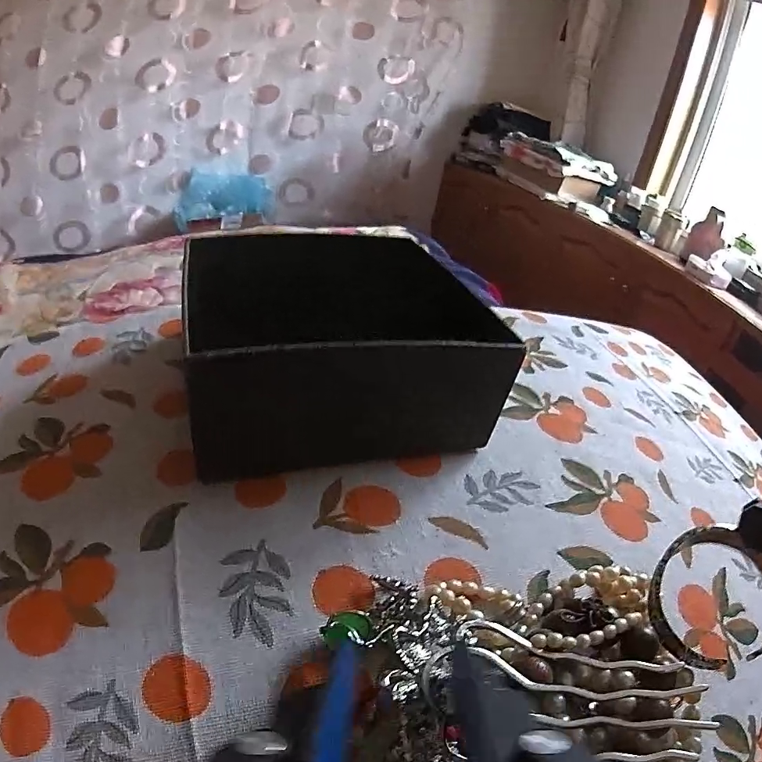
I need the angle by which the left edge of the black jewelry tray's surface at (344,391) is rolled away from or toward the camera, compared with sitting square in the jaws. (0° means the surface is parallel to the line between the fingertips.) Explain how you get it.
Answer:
Normal (right, down, forward): [0.33, 0.57, -0.75]
Line between the fingertips: [1.00, 0.00, -0.03]
Result: Toward by 21 degrees
